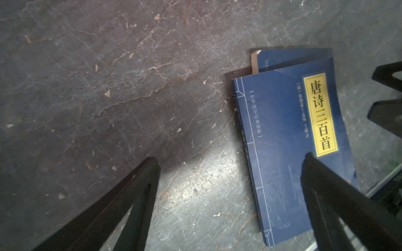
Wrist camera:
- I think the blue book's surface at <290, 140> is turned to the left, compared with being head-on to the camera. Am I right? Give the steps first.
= Normal (right, down, forward): (0.17, 0.03, -0.99)
Result: No.
